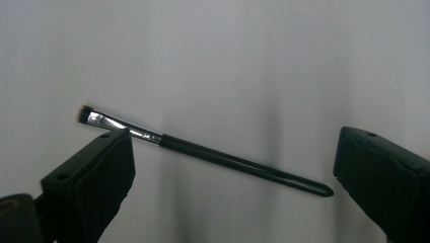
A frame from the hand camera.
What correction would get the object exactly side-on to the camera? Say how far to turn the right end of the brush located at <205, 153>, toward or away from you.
turn it 3° toward me
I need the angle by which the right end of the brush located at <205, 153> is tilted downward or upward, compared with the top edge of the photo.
18° down
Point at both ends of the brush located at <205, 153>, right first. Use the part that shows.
<333, 194> and <79, 113>
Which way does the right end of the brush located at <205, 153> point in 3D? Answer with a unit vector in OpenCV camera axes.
x=0.95, y=0.31, z=0.03
